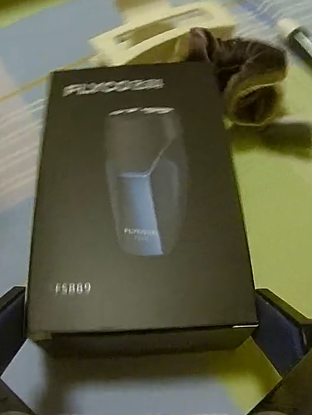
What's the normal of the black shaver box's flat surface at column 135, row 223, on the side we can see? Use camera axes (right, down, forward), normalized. [0.00, -0.48, -0.88]
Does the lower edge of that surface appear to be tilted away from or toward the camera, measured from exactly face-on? toward the camera
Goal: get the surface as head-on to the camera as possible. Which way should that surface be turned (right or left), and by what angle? turn it right by 2 degrees
